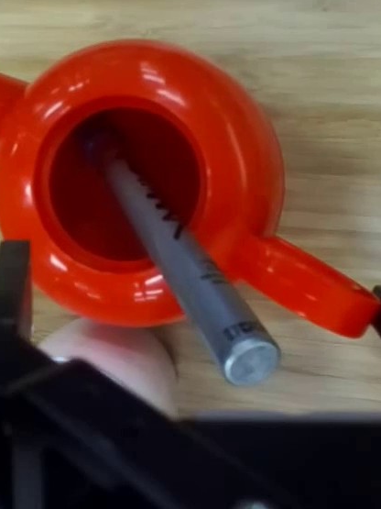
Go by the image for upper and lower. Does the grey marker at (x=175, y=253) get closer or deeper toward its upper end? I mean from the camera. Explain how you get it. Ends: upper (x=91, y=135); lower (x=265, y=379)
Axis, lower to upper (right, down, forward): [-0.39, -0.53, 0.76]
Result: deeper
